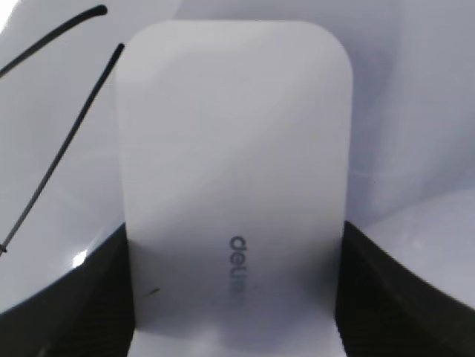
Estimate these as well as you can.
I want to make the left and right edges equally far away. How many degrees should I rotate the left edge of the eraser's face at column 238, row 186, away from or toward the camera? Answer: turn it 2 deg away from the camera
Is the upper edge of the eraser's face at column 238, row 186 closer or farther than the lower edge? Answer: closer
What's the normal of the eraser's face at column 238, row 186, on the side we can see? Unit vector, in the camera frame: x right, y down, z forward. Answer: x=0.02, y=0.26, z=-0.97
